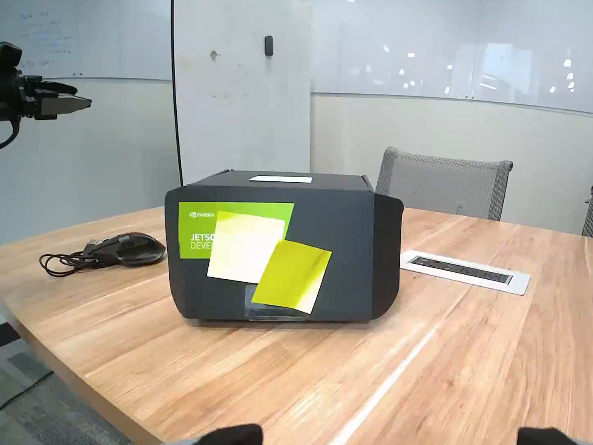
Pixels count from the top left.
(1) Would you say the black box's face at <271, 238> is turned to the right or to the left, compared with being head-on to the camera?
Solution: Left.
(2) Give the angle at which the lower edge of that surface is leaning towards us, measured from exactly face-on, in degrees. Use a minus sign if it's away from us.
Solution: 5
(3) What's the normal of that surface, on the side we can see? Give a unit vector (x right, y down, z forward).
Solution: (-0.12, -0.13, -0.98)
